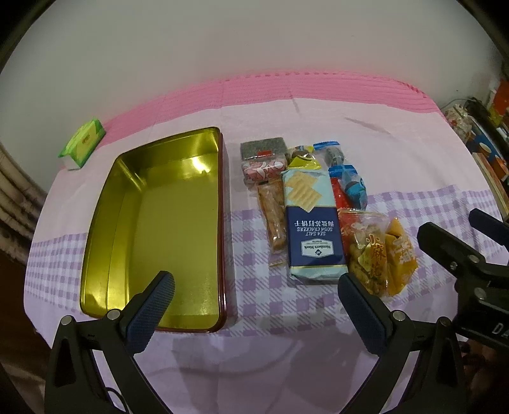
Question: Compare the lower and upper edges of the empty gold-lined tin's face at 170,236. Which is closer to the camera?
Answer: The lower edge.

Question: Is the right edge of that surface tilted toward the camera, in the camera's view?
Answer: Yes.

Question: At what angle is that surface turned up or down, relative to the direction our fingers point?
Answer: 44° up.

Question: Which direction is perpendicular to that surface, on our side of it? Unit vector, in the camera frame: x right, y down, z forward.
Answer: (-0.09, -0.52, -0.85)

